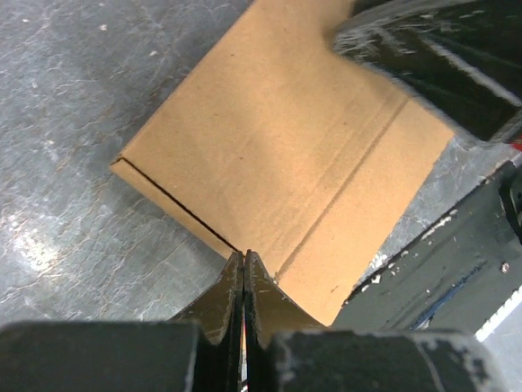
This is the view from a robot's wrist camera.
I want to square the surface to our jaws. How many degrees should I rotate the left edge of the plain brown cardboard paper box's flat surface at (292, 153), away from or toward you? Turn it 22° away from me.
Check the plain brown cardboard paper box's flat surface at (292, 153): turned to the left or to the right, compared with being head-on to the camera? To the right.
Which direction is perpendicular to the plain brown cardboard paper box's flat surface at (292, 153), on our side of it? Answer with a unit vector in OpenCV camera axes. [0.41, 0.05, -0.91]
